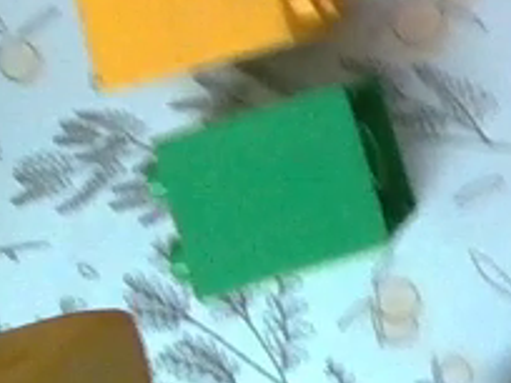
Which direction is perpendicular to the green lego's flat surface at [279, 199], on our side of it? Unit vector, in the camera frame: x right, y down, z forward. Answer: (-0.31, 0.16, -0.94)
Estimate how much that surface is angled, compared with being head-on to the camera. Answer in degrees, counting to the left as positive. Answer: 17
